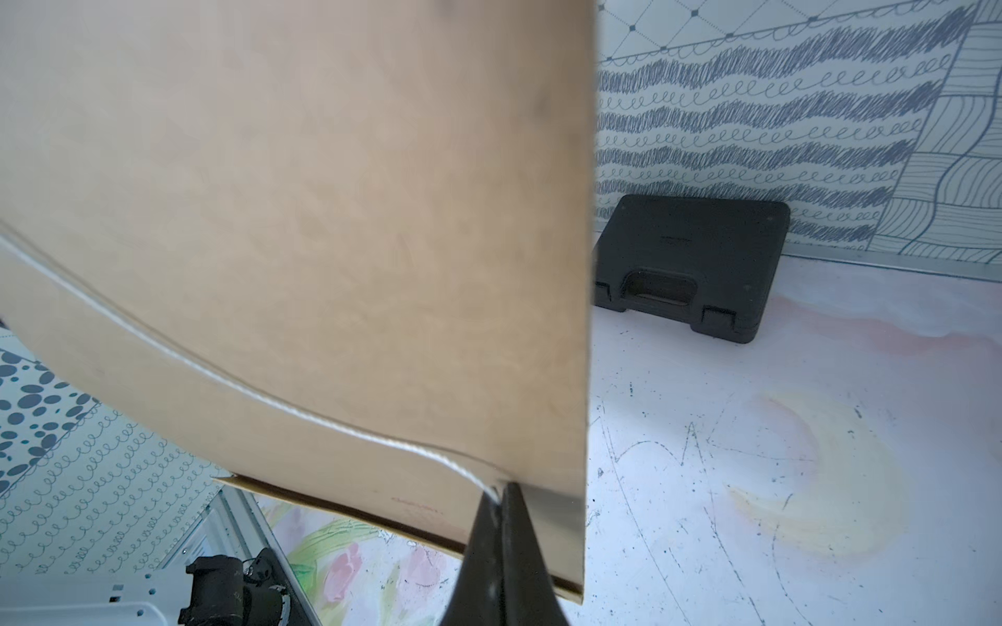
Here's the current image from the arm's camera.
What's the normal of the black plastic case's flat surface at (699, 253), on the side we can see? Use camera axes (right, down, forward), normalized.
x=-0.39, y=-0.57, z=-0.72

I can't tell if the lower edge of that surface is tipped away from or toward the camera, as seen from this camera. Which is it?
Toward

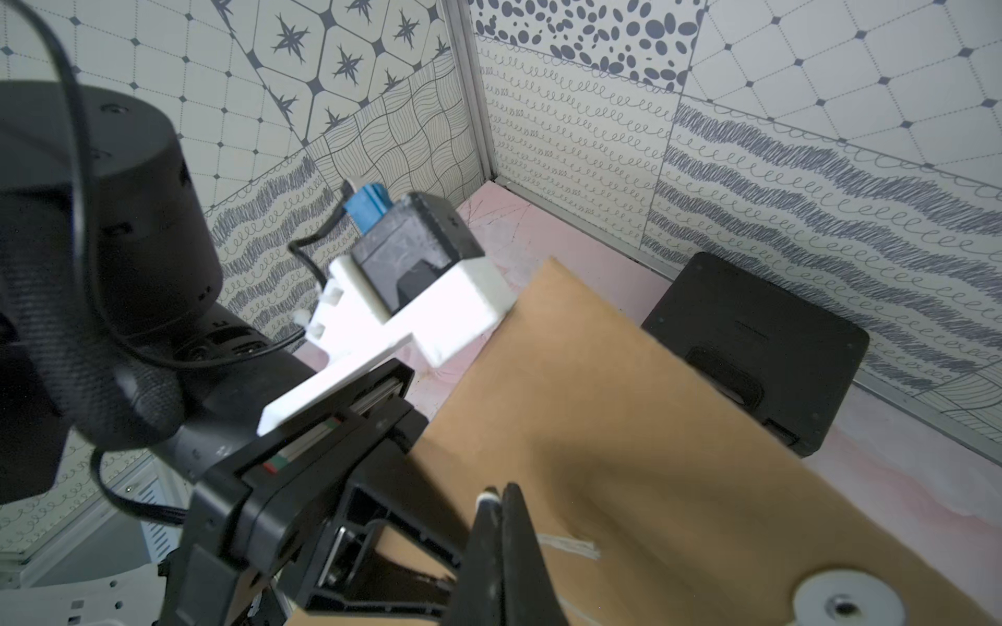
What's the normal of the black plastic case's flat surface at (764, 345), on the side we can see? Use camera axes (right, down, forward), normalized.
x=-0.14, y=-0.52, z=-0.85

